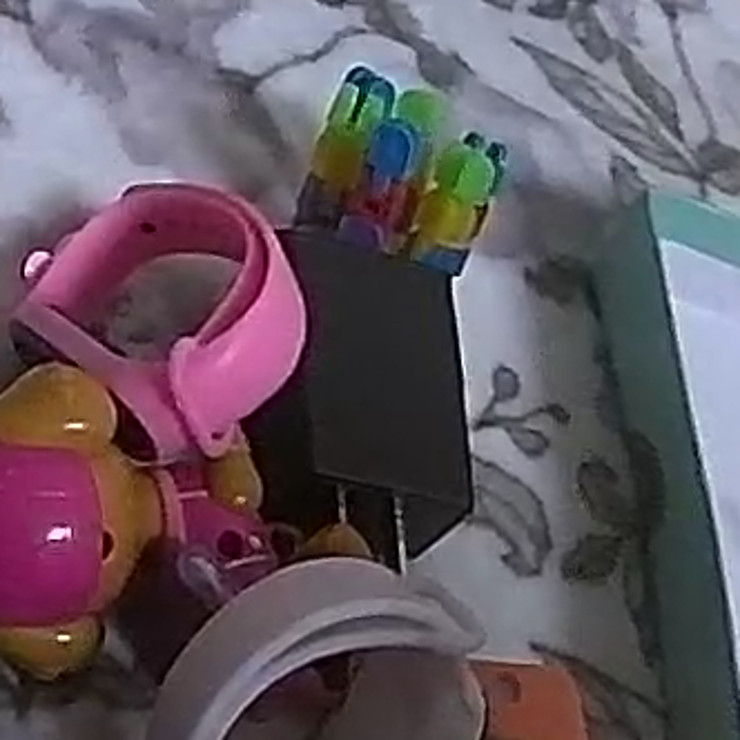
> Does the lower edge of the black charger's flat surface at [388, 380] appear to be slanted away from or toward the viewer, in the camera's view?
toward the viewer
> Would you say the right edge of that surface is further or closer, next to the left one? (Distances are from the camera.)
further
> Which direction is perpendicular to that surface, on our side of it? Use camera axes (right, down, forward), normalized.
[0.51, -0.44, -0.74]
